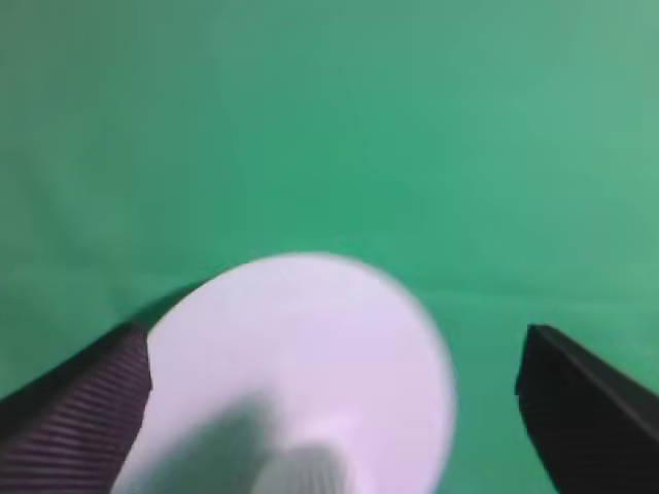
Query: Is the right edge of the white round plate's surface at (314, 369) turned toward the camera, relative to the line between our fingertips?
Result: Nope.
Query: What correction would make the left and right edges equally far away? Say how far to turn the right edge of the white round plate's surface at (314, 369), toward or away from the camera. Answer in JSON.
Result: {"turn": "toward", "degrees": 8}
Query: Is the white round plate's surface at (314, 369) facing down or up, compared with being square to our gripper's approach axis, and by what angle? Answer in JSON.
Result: {"direction": "up", "degrees": 20}
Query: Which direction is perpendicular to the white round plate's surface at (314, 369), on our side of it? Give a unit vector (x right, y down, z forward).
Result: (0.16, 0.05, -0.99)
